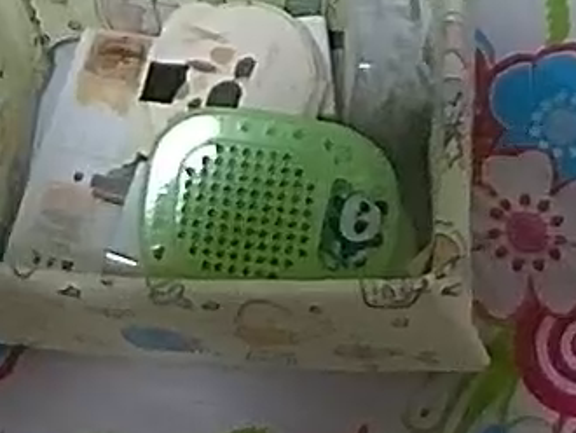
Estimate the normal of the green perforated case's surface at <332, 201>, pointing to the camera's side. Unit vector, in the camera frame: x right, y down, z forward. (-0.01, 0.06, -1.00)
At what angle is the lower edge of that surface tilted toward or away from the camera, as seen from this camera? away by 3°
